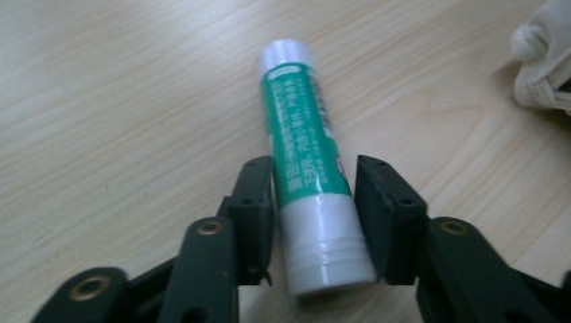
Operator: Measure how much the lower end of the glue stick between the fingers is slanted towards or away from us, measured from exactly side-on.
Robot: towards us by 30°
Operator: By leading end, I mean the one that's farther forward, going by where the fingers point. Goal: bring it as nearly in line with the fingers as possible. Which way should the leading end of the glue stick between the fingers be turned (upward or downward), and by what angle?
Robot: turn it downward by 46°
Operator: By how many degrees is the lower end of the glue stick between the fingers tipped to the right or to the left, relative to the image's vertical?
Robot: to the right by 11°
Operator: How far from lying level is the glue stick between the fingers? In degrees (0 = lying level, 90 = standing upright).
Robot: 0°
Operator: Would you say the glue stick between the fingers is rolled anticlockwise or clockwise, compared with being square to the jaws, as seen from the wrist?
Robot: anticlockwise
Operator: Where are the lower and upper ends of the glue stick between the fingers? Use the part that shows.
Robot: (x=331, y=290) and (x=282, y=39)
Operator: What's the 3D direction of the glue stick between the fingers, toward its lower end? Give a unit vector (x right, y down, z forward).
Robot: x=0.14, y=0.88, z=-0.44
